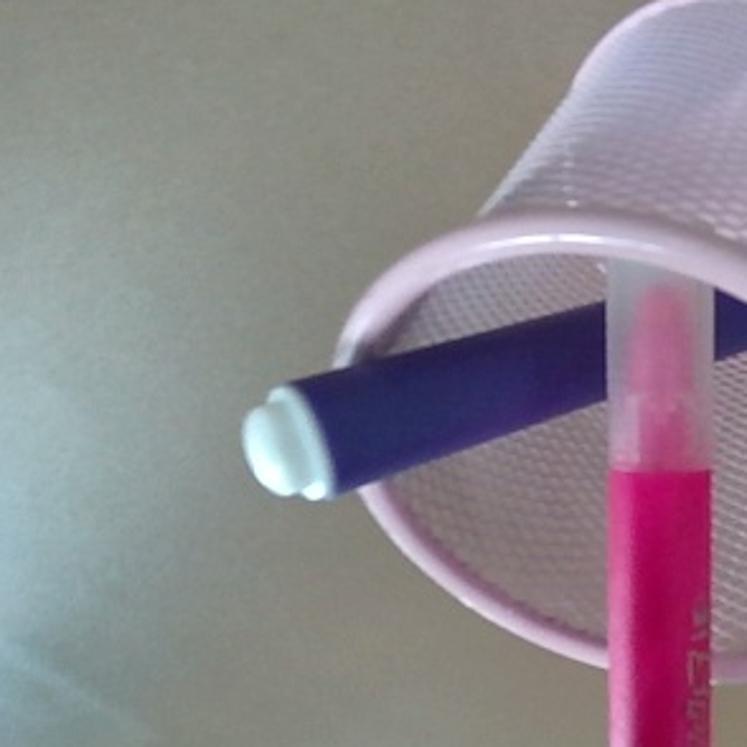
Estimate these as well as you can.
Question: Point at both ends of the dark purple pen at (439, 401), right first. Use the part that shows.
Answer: (616, 347) and (248, 460)

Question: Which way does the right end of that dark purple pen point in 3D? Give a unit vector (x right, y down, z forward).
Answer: [0.89, -0.28, 0.35]

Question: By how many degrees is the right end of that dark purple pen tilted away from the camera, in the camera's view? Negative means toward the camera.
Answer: 24

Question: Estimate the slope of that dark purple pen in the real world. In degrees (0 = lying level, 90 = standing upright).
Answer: 53 deg.

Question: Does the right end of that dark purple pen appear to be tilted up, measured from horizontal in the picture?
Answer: Yes.

